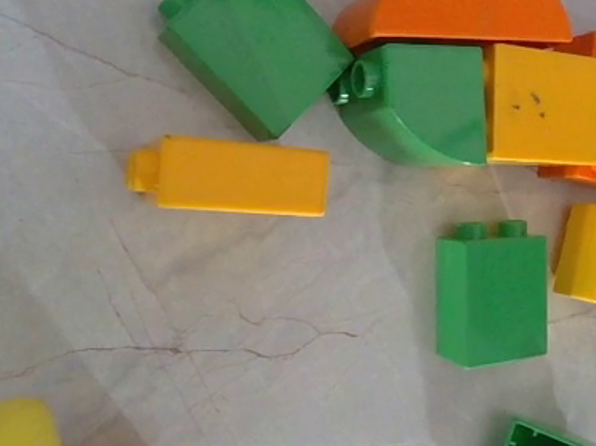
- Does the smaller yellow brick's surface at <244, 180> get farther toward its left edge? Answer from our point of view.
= Nope.
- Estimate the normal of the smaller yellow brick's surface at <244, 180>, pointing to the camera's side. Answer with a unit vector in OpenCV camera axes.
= (0.33, 0.06, -0.94)
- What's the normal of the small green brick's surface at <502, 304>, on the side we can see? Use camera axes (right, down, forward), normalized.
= (0.31, 0.06, -0.95)
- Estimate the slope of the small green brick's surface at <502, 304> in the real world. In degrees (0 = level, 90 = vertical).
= 1 degree.
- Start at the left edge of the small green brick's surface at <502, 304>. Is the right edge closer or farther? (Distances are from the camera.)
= Farther.
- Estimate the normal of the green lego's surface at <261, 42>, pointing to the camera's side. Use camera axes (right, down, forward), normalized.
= (0.31, 0.06, -0.95)
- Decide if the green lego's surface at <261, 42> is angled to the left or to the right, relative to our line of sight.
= Right.
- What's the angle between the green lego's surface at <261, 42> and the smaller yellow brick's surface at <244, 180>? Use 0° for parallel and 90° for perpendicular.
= 1 degree.
